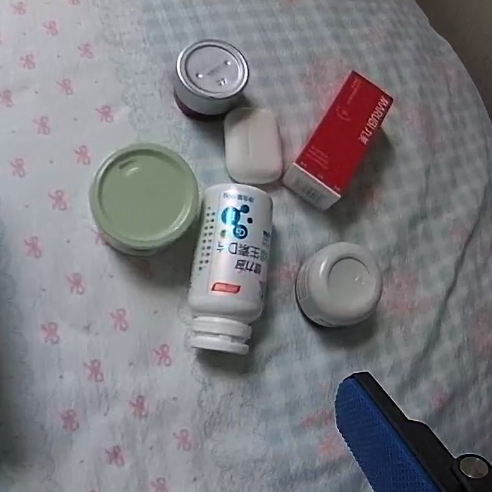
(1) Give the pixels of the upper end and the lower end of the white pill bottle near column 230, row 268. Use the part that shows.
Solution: column 243, row 183 and column 216, row 352
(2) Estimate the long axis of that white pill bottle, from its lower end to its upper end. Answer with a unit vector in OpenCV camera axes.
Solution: [0.15, -0.97, 0.19]
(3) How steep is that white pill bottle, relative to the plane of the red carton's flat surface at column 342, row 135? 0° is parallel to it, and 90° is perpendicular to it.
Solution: 1°
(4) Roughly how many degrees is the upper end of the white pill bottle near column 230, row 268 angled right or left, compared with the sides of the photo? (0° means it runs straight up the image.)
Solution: 9° right
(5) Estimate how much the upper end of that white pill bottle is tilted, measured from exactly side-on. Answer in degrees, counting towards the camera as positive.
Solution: -8
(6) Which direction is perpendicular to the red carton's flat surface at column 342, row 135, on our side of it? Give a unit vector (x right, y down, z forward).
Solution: [0.16, -0.18, -0.97]
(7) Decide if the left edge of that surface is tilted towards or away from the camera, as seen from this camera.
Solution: towards
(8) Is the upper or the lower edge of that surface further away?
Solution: upper
